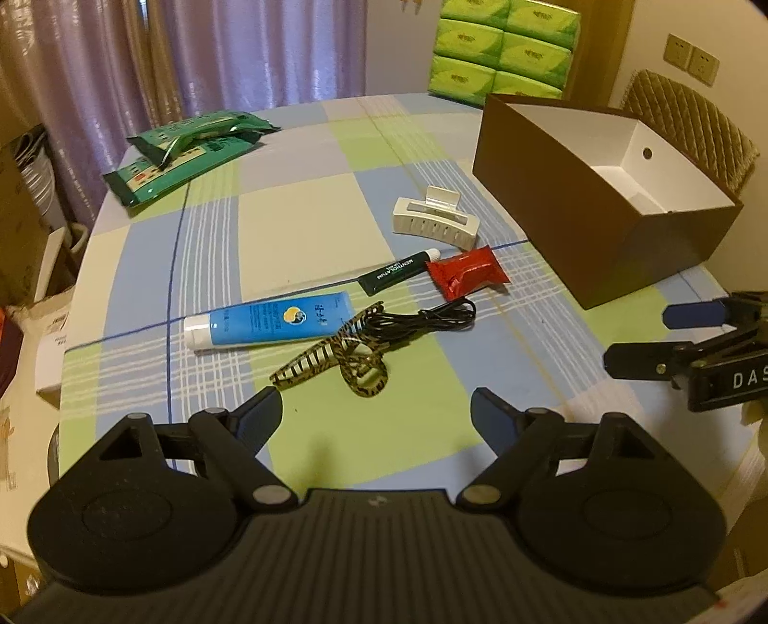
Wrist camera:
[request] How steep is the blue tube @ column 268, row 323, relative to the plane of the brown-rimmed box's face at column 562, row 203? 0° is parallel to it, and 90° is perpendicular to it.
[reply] 76°
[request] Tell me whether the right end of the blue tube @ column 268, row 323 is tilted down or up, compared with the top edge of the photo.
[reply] up
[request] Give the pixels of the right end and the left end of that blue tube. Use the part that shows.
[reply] column 354, row 310 and column 184, row 335
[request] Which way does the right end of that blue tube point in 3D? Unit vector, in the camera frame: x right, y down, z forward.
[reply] x=0.90, y=-0.13, z=0.42
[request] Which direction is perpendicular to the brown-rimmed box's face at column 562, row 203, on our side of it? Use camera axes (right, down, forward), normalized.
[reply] x=-0.95, y=0.24, z=-0.21
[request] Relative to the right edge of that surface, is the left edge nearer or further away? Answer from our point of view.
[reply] further away
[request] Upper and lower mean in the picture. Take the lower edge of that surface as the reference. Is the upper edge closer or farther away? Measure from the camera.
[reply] closer
